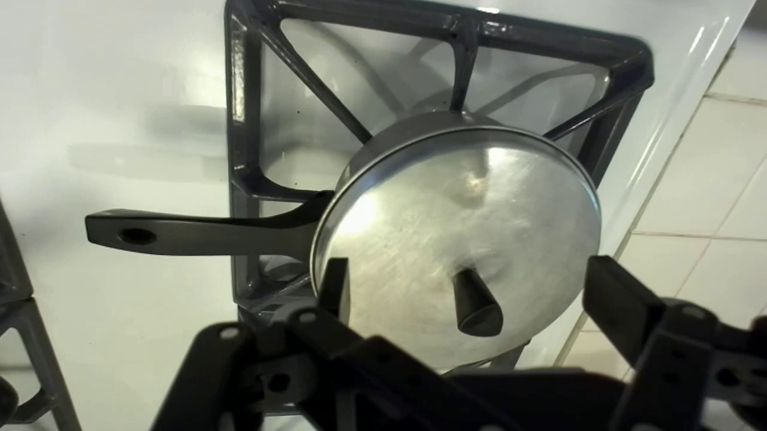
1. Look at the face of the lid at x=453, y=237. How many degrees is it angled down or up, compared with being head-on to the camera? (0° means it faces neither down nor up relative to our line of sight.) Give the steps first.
Normal (right, down, forward): [0.12, 0.50, -0.86]
Result: down by 34°
